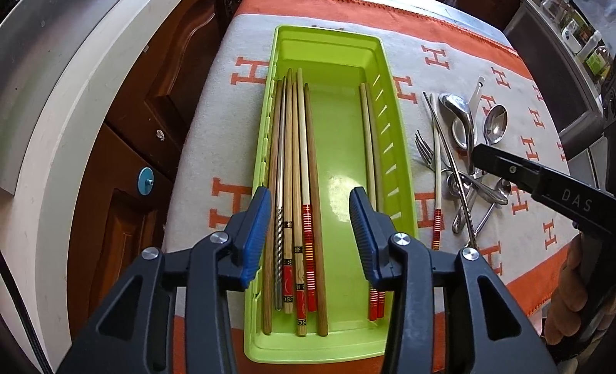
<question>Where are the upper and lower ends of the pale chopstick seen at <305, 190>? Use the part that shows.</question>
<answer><299, 68> and <312, 311></answer>
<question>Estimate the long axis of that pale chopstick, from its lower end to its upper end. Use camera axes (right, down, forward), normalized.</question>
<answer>(-0.05, -0.96, 0.27)</answer>
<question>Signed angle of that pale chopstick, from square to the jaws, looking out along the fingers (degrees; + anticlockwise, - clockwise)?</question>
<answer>4</answer>
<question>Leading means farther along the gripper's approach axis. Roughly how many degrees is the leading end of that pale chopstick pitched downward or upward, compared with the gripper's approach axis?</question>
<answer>up by 47 deg</answer>
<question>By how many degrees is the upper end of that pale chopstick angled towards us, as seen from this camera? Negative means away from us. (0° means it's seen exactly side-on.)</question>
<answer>-19</answer>
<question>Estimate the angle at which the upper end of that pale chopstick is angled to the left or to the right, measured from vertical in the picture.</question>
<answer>left by 3 deg</answer>
